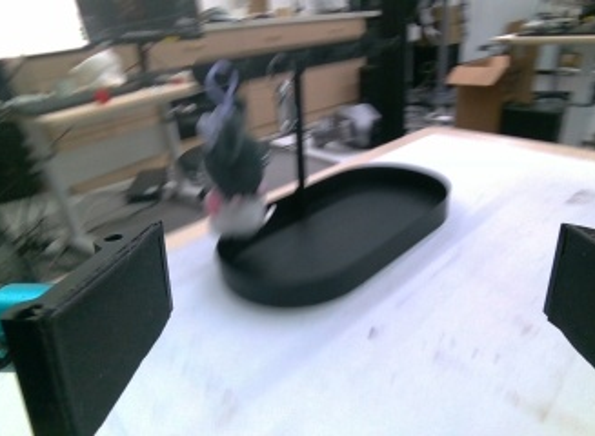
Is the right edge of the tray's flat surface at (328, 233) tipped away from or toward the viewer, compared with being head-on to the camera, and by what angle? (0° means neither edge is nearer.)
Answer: 4° toward.
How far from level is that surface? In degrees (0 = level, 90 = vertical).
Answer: 1°.
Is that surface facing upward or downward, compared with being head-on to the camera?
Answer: Up.
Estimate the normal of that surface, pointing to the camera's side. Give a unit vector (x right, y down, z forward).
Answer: x=-0.07, y=-0.88, z=-0.47
